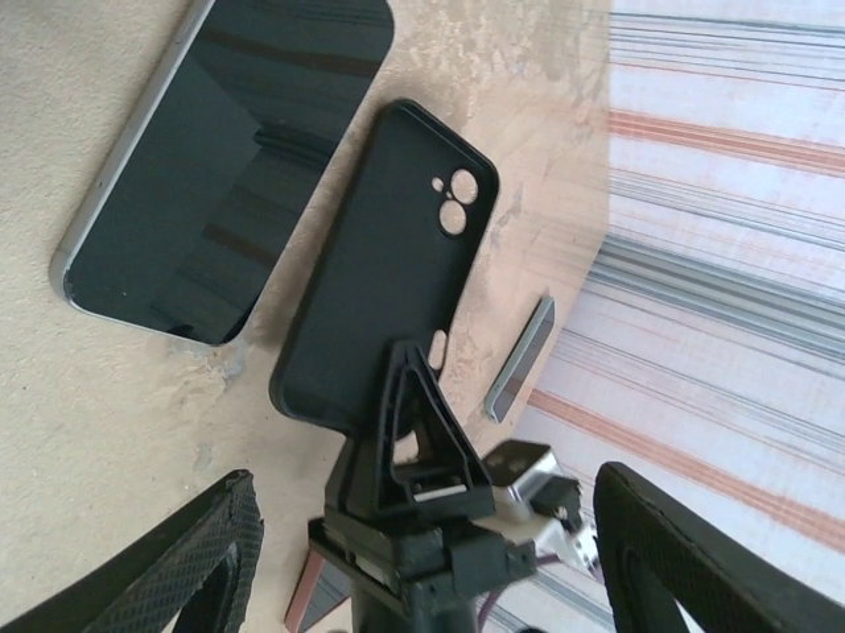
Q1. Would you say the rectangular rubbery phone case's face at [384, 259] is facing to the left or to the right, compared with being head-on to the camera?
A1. right

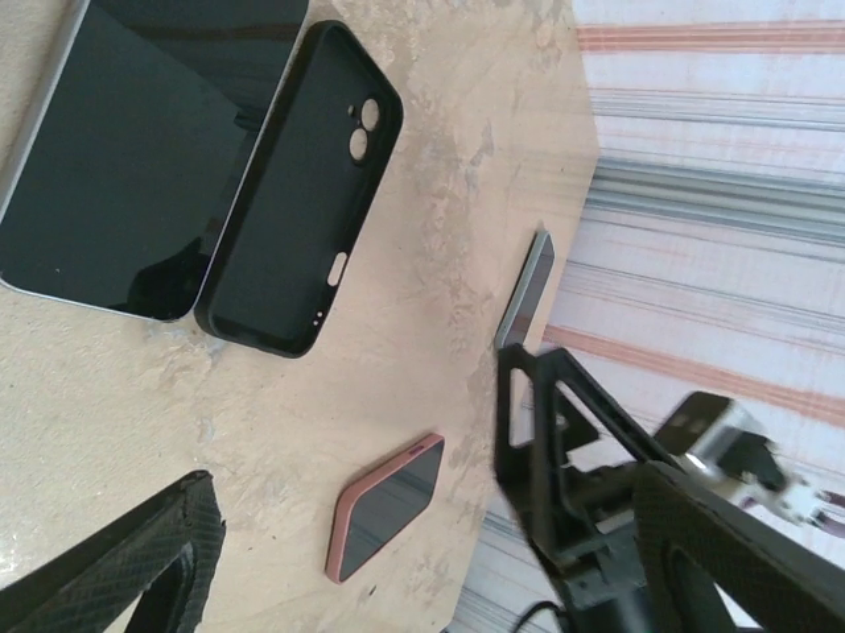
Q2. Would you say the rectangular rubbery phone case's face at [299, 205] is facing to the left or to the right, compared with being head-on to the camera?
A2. right

